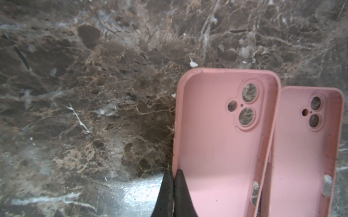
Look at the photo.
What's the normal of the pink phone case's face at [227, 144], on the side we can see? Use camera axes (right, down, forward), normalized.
x=0.16, y=0.09, z=-0.98
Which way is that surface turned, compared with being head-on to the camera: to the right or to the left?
right
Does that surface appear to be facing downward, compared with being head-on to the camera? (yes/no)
yes
